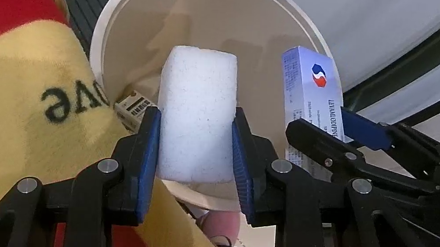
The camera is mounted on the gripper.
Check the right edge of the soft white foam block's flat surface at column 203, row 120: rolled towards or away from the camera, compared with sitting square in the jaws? away from the camera
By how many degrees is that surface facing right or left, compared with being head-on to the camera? 18 degrees right
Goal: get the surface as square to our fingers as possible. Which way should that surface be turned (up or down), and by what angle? turn it 35 degrees down
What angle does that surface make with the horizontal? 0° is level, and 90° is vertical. 12 degrees
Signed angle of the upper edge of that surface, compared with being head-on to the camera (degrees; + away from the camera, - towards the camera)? 6
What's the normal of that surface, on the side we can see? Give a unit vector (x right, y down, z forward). (0.37, -0.09, -0.93)
